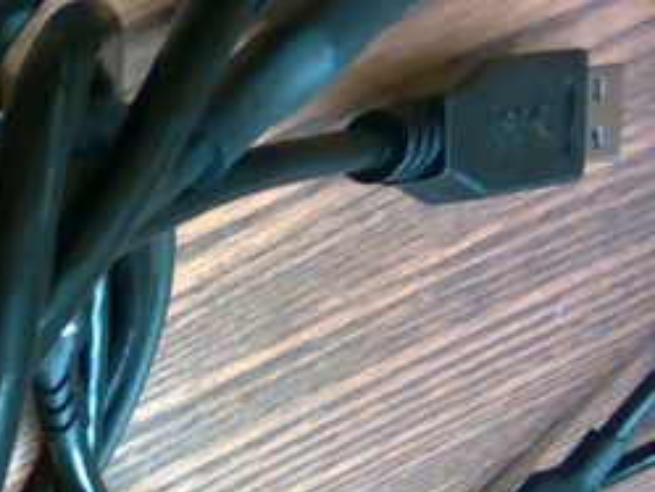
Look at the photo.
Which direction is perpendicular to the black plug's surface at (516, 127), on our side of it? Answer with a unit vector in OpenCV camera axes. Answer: [0.45, 0.00, -0.89]
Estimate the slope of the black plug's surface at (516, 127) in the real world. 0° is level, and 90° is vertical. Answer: 31°
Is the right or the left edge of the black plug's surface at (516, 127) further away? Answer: right
